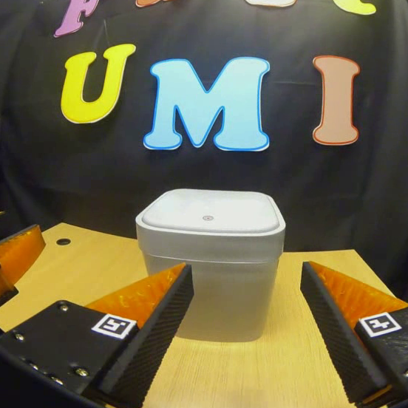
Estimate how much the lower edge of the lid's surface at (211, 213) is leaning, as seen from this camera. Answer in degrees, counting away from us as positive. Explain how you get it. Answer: Normal (right, down, forward): (-0.01, -0.94, -0.34)
Result: -68
